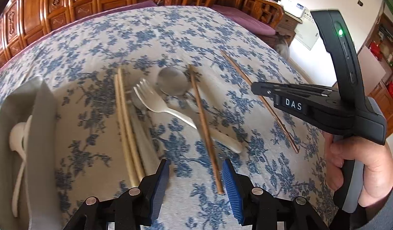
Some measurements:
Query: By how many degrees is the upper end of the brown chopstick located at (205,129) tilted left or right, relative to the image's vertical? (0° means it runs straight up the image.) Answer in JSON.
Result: {"direction": "left", "degrees": 14}
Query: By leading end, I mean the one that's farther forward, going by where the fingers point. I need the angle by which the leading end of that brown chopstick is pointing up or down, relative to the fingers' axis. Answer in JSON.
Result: {"direction": "up", "degrees": 45}
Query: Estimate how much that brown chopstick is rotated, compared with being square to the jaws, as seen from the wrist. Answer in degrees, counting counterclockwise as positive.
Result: 15
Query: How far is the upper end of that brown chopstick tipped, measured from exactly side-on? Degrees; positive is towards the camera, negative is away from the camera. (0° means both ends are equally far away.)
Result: -33
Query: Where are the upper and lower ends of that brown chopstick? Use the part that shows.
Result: (189,64) and (221,194)
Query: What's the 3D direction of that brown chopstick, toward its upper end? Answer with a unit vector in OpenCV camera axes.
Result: x=-0.19, y=-0.82, z=0.54
